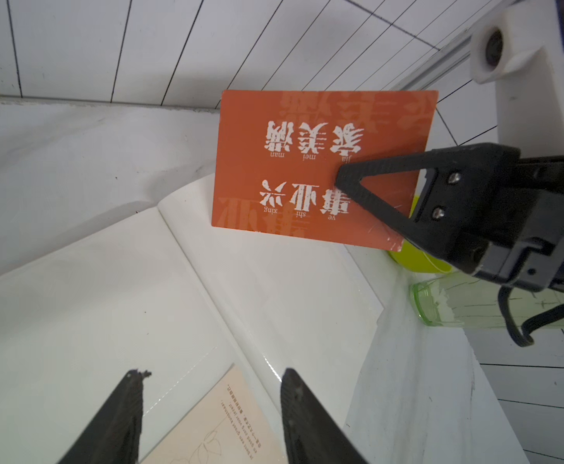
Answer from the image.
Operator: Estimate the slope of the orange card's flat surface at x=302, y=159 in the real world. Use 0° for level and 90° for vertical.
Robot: 55°.
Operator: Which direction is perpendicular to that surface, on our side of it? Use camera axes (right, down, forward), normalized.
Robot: x=0.01, y=0.21, z=-0.98
